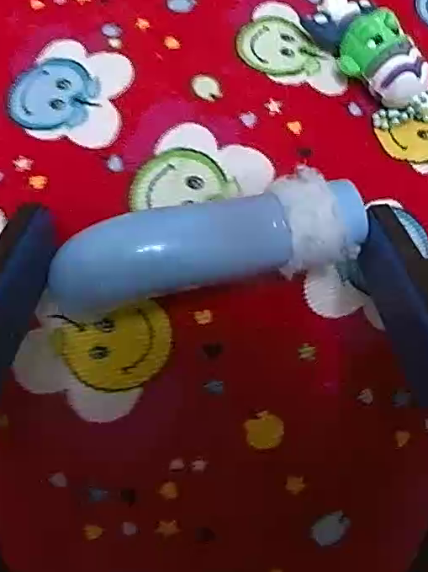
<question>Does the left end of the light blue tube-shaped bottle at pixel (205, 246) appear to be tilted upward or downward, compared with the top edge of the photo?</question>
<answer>down</answer>
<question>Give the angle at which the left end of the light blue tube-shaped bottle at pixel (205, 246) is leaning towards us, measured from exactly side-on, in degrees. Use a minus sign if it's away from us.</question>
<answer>6</answer>
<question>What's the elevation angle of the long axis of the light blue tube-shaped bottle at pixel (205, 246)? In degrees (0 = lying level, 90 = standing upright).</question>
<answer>2 deg</answer>
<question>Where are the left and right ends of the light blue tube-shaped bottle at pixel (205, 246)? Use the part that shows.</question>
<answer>(44, 276) and (364, 204)</answer>
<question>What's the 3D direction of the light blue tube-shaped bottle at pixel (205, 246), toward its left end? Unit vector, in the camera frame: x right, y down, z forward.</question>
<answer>x=-0.97, y=0.23, z=-0.09</answer>
